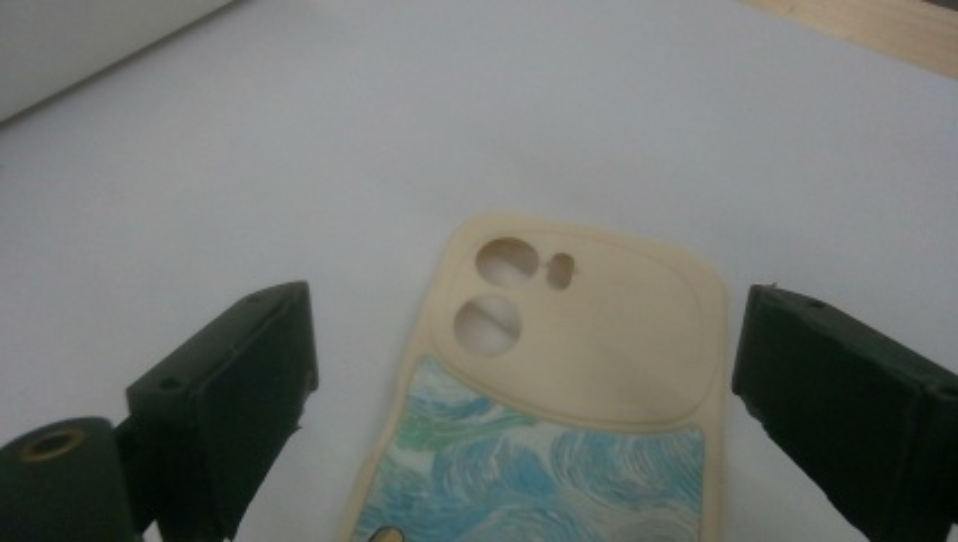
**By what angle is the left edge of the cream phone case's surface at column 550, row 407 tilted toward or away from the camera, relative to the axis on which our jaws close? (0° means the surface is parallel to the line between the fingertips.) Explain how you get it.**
Normal (right, down, forward): (-0.02, -0.54, -0.84)
Line between the fingertips: (1.00, 0.01, 0.01)
Result: Away by 2 degrees

